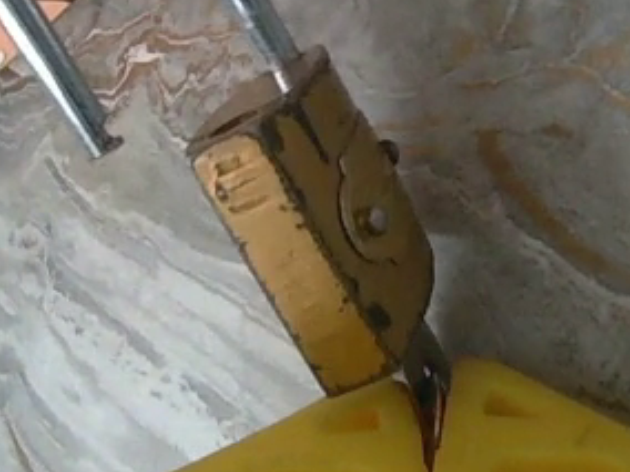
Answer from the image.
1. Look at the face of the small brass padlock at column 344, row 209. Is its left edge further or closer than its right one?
Closer
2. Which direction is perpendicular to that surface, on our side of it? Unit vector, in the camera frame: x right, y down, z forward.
(0.77, -0.24, -0.60)
